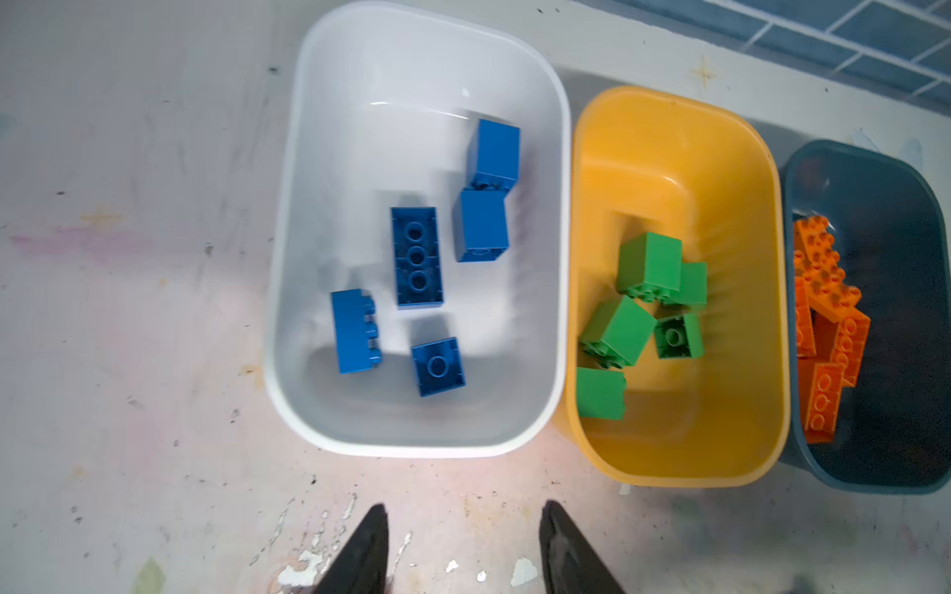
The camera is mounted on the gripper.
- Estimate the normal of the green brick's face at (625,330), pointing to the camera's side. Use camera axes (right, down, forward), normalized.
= x=0.20, y=-0.14, z=-0.97
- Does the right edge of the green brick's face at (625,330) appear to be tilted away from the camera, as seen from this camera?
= Yes.
